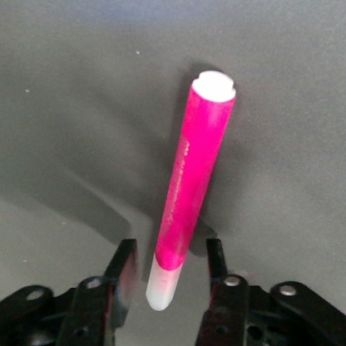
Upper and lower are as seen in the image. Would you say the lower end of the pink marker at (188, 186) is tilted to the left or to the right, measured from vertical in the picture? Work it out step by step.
Ends: lower (154, 309); upper (219, 72)
Result: to the left
